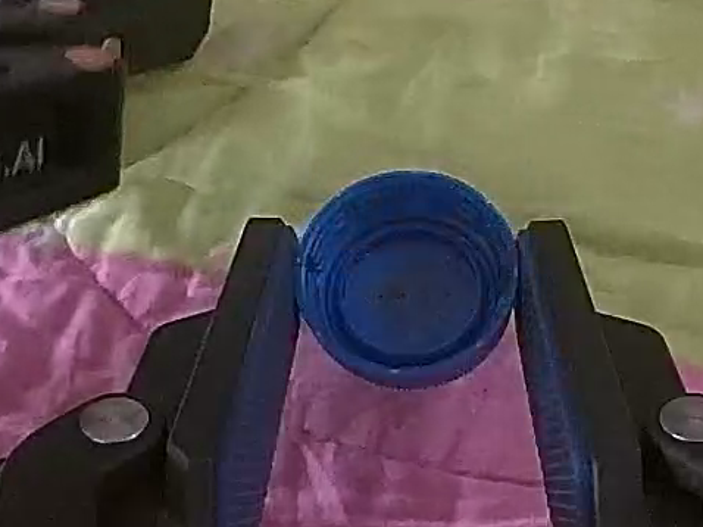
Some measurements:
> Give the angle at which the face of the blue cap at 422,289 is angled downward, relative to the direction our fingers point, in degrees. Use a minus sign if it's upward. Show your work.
Normal (right, down, forward): [-0.25, -0.13, -0.96]
Fingers: [0.06, -0.51, 0.86]
Result: -38
